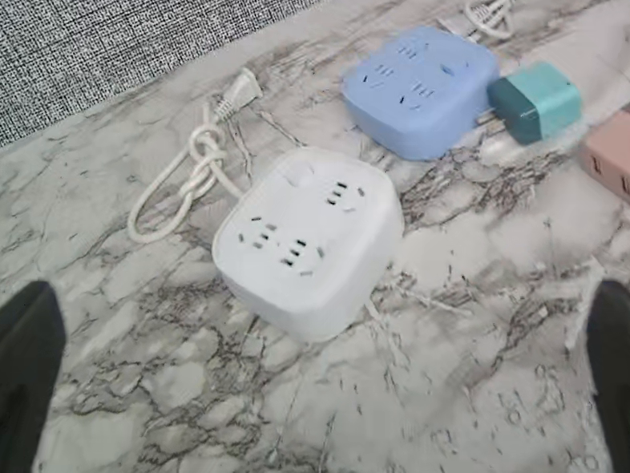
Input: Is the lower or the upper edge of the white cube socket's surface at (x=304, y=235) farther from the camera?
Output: the upper edge
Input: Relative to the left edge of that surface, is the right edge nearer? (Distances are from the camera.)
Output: yes
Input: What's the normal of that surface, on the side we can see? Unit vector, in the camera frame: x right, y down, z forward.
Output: [-0.32, -0.60, -0.73]
